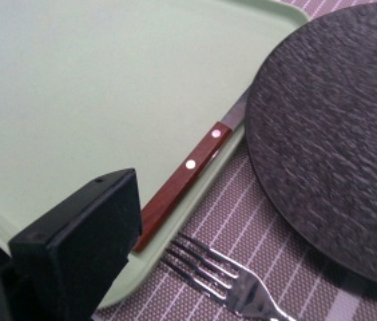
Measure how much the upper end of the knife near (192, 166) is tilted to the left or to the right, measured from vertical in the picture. 39 degrees to the right
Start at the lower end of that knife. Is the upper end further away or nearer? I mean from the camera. further away
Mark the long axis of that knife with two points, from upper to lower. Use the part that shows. (252, 93) and (128, 247)
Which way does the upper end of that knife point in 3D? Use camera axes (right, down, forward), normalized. x=0.61, y=-0.76, z=0.23
